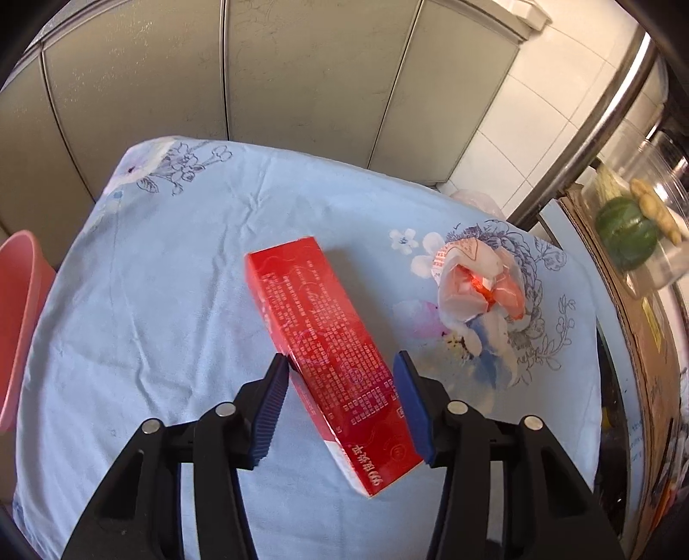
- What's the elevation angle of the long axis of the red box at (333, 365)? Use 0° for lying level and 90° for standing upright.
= 2 degrees
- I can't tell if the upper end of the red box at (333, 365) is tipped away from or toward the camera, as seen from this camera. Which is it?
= away
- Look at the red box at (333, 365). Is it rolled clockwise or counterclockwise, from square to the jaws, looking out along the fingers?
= counterclockwise
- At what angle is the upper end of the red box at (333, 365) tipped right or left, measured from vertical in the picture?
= 25 degrees left
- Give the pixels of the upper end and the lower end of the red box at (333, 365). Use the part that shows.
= (280, 240) and (392, 486)
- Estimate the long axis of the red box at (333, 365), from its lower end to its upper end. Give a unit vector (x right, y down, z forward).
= [-0.42, -0.82, 0.39]
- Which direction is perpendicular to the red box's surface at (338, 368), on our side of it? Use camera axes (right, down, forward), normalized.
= [0.18, -0.49, -0.85]
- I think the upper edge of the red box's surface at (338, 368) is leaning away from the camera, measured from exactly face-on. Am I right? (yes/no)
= yes
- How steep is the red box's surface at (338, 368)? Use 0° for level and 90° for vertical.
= 2 degrees
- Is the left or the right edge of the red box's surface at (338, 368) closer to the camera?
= left
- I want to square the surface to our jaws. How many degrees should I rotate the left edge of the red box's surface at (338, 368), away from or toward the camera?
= turn it 9 degrees away from the camera
